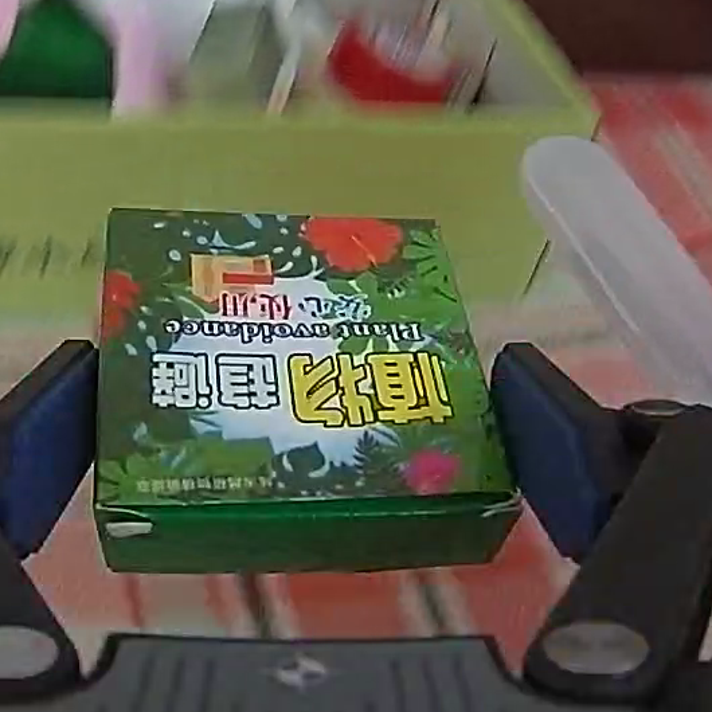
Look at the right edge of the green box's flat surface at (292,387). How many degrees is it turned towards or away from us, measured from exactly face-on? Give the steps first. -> Normal (right, down, forward): [0.14, -0.62, -0.77]
Result: 7 degrees away from us
